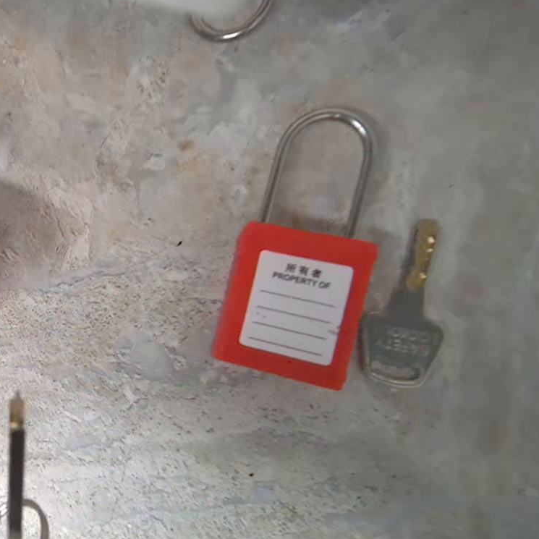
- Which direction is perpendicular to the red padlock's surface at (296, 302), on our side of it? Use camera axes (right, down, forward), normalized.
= [0.17, -0.11, -0.98]
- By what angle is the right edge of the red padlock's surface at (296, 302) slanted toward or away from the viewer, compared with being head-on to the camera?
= 12° away
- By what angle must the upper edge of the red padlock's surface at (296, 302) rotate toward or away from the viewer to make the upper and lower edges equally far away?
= Turn it 3° toward the viewer
